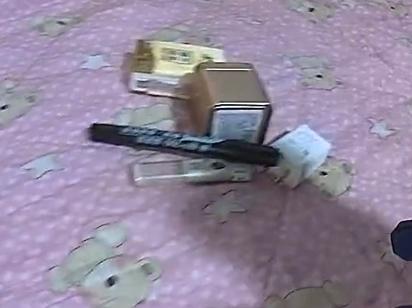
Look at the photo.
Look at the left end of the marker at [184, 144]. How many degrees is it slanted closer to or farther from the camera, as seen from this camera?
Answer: farther from the camera by 7°
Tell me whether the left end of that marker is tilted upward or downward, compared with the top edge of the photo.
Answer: upward
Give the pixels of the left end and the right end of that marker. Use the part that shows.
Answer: [88, 132] and [280, 159]
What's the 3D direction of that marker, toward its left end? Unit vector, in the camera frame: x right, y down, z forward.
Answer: x=-0.99, y=-0.15, z=0.07
